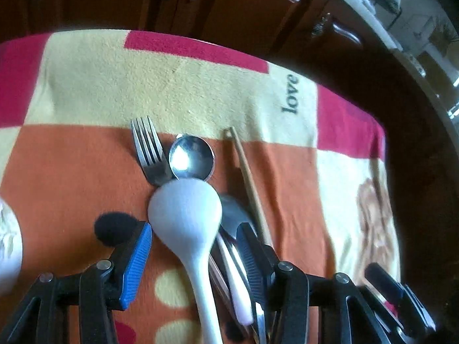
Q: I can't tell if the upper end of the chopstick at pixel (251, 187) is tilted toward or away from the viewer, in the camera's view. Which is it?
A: Away.
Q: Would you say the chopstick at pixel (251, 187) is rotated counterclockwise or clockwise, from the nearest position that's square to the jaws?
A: CCW.
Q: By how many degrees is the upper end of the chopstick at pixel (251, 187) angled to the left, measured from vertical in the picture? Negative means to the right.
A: 17
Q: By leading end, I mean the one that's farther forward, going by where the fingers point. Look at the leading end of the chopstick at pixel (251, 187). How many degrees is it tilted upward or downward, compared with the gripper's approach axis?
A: Up by 52 degrees.
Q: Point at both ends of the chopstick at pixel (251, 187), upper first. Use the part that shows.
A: (231, 126) and (267, 248)
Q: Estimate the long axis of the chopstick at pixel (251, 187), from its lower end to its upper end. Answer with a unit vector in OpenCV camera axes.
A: (-0.25, -0.89, 0.38)
